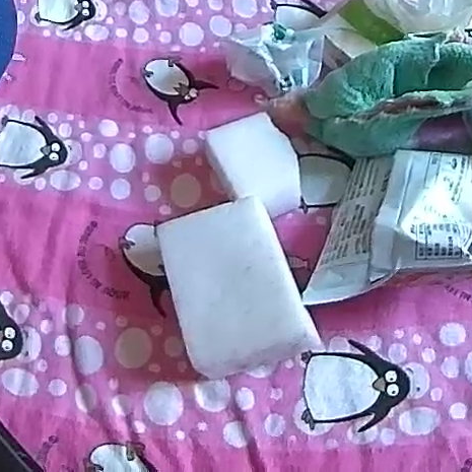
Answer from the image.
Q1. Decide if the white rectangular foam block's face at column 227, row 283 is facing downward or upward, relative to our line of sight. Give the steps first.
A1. Normal (right, down, forward): (-0.25, -0.42, -0.87)
Result: Up

